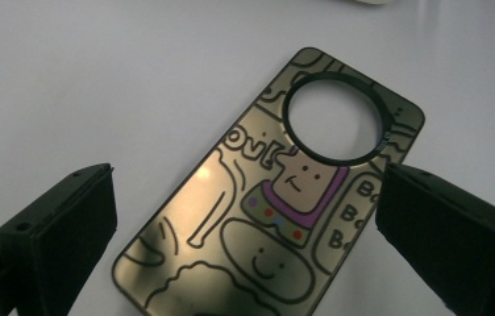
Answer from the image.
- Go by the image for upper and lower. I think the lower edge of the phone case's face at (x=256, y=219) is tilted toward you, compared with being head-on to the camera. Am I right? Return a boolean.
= True
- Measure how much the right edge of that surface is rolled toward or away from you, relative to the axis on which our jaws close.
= 1° away
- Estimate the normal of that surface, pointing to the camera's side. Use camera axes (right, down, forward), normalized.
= (0.13, -0.35, -0.93)
